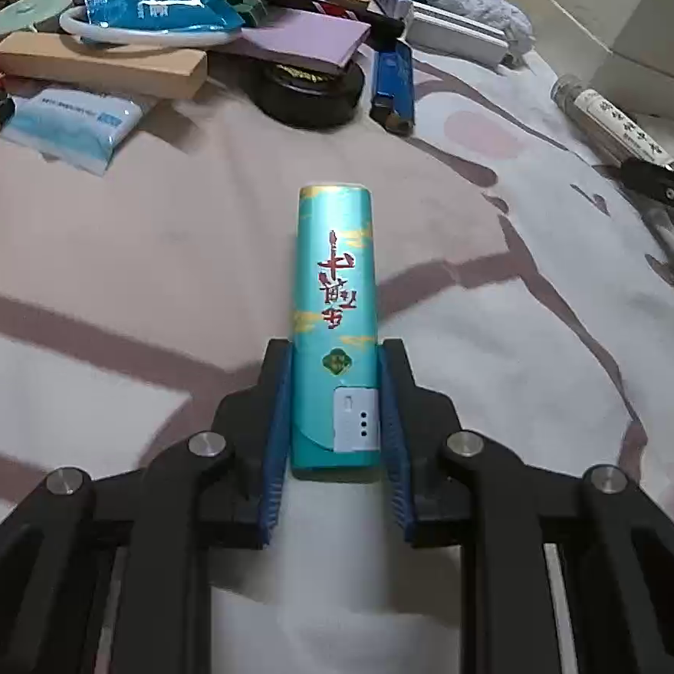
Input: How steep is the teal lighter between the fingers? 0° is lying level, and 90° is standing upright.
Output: 11 deg
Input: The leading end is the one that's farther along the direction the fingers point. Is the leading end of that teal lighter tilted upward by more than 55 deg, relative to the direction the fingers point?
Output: no
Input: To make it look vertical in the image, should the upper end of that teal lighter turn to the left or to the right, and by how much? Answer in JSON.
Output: {"turn": "right", "degrees": 1}
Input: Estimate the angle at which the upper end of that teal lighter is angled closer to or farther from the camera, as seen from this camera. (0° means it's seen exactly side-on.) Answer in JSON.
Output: {"direction": "farther", "degrees": 20}
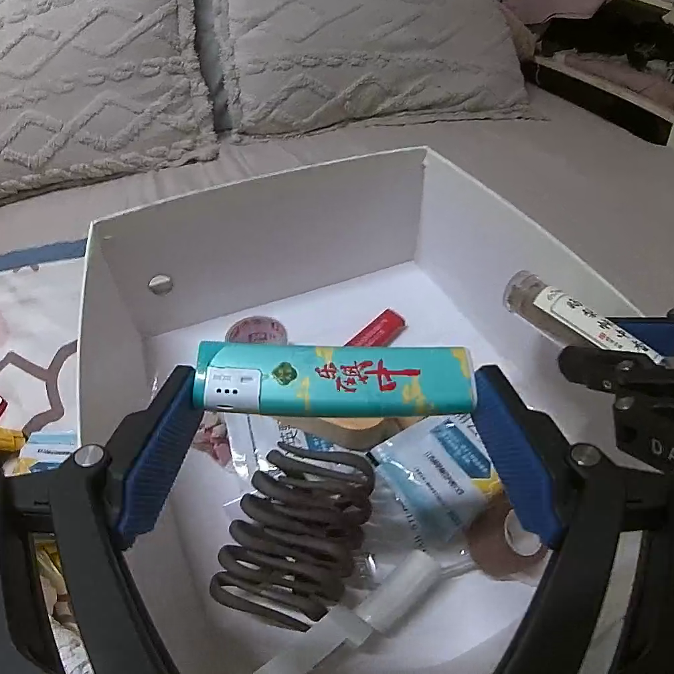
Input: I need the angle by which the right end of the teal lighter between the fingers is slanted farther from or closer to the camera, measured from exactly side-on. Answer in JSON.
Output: {"direction": "farther", "degrees": 2}
